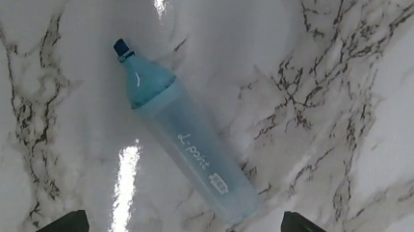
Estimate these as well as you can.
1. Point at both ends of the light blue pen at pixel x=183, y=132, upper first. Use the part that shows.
x=117, y=41 and x=246, y=217
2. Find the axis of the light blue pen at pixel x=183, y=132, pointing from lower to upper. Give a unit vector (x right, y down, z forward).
x=-0.53, y=-0.77, z=-0.35
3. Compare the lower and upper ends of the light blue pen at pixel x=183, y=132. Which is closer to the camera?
Upper.
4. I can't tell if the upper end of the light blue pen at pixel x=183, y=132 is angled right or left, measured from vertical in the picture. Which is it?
Left.
